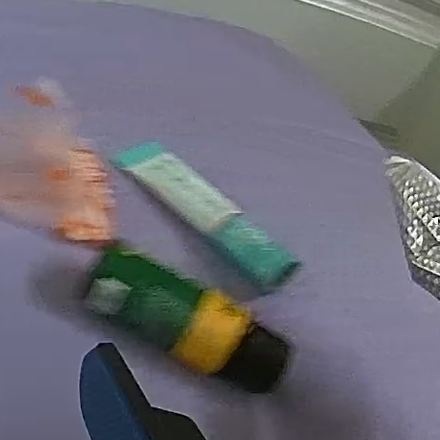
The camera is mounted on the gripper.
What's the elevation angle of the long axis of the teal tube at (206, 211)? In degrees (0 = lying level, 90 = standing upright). 6°.
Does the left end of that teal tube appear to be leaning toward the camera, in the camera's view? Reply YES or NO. NO
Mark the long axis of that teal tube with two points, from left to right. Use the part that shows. (124, 142) and (286, 284)
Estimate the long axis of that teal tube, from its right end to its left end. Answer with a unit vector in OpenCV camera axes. x=-0.67, y=-0.56, z=0.48
